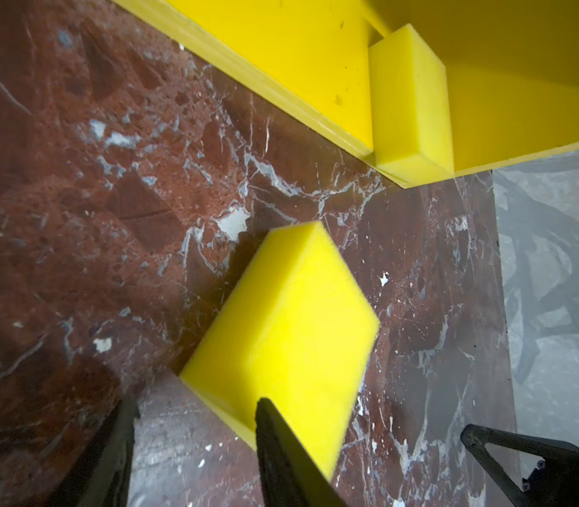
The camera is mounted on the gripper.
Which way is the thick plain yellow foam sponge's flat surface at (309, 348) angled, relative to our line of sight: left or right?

right

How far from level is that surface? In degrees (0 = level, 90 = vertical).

2 degrees

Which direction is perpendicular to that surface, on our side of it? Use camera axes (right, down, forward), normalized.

x=0.77, y=-0.11, z=-0.63

